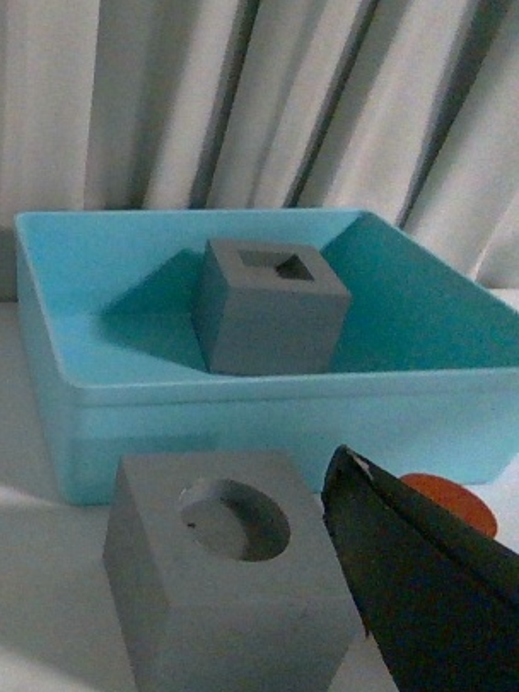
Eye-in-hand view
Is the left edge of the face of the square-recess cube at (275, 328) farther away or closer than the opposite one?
Closer
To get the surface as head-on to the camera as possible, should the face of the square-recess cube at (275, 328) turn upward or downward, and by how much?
Turn it upward by 34°
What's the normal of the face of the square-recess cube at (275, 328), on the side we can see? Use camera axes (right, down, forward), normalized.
(0.16, 0.57, -0.81)
